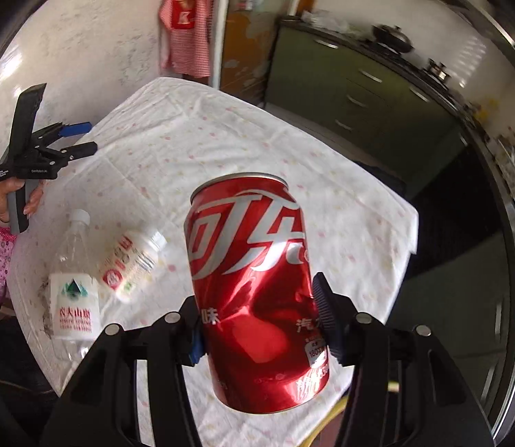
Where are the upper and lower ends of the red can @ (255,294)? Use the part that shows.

(237,173) and (278,411)

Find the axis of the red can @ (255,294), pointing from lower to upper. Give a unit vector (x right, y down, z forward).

x=-0.15, y=-0.95, z=0.26

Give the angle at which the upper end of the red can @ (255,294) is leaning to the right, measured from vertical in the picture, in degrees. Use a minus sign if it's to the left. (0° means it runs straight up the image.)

-10

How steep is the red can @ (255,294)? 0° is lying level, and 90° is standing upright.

10 degrees

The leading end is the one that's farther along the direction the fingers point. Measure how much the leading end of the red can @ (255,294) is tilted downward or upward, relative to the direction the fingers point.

61 degrees upward

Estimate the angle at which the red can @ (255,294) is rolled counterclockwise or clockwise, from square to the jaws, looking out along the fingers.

11 degrees counterclockwise

